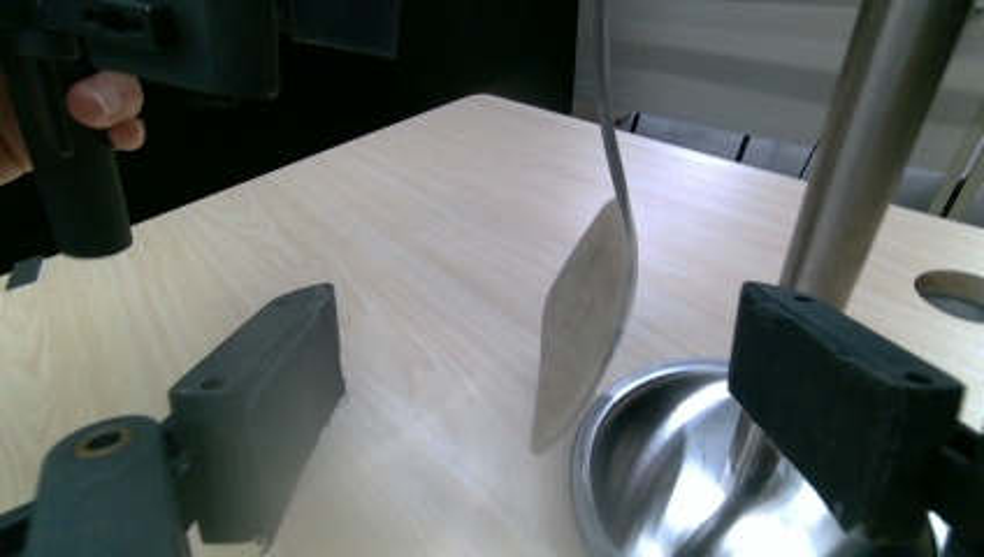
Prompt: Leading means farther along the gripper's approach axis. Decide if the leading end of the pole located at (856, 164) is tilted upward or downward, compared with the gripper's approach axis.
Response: down

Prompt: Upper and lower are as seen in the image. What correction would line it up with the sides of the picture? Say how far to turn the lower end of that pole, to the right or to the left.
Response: turn it right by 22°

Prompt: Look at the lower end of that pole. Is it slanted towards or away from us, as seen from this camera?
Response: away

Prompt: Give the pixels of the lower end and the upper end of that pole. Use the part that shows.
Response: (803, 298) and (924, 0)

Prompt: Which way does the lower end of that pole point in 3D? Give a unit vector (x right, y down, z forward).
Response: [0.06, 0.80, 0.60]

